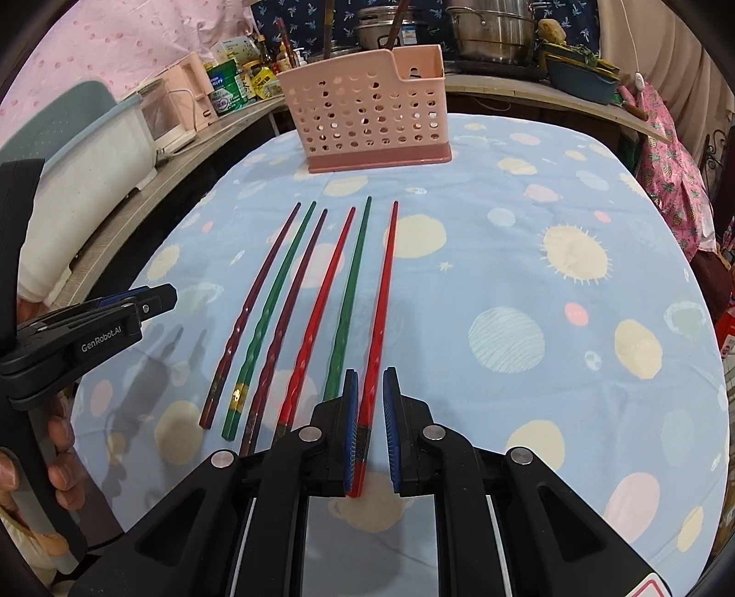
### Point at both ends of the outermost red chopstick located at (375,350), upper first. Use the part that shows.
(395,201) and (353,497)

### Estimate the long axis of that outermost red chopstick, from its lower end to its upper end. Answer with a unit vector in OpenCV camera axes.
[0.14, -0.80, 0.59]

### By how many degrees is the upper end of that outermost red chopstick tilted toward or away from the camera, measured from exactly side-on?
36° away from the camera.

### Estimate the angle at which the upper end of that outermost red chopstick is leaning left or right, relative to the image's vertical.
8° right.

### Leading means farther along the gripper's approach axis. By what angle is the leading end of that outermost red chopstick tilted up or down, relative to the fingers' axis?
41° up.

